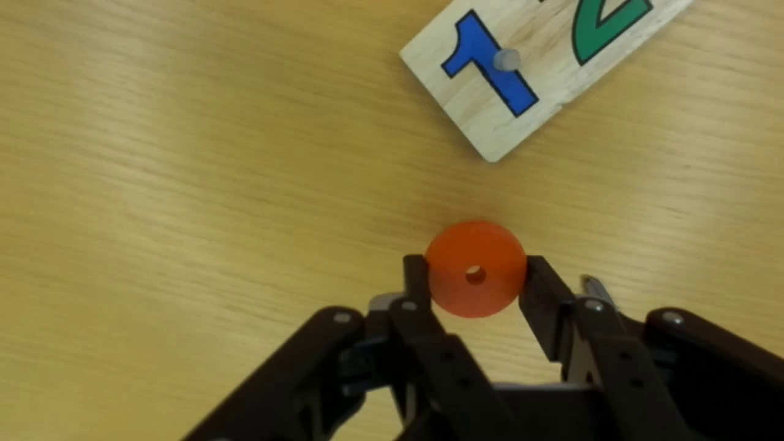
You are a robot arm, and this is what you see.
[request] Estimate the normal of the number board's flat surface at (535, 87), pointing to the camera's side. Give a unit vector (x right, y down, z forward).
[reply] (-0.03, 0.33, -0.94)
